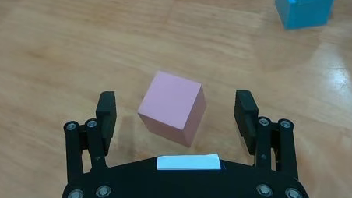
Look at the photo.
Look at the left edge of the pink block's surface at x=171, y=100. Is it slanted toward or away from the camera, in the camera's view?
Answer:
Away.
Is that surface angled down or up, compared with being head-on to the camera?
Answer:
Up.
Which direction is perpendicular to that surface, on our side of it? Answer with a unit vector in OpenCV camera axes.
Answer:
(-0.16, -0.42, -0.89)
